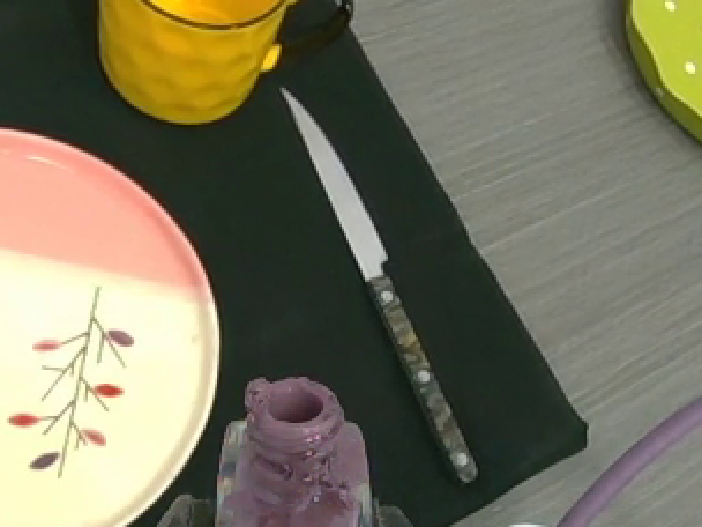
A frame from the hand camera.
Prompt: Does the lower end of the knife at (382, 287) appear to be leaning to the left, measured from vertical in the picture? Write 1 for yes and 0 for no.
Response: 0

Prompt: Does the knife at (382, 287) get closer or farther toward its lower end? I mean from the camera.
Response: closer

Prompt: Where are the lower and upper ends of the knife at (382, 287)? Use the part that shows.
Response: (468, 482) and (293, 86)

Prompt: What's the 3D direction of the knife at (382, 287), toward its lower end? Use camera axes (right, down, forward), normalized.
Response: (0.37, 0.85, -0.37)

